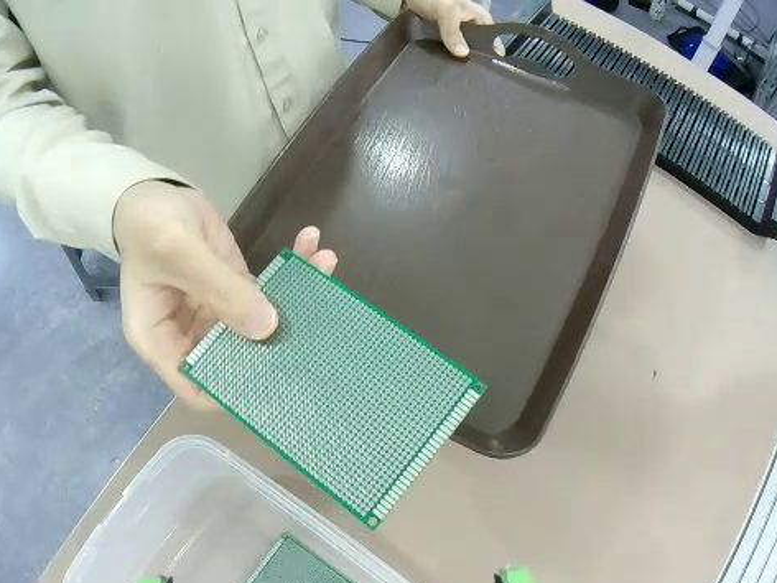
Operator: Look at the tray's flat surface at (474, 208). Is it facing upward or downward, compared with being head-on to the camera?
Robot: up
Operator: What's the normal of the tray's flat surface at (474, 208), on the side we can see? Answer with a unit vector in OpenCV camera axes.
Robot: (-0.06, -0.42, -0.91)
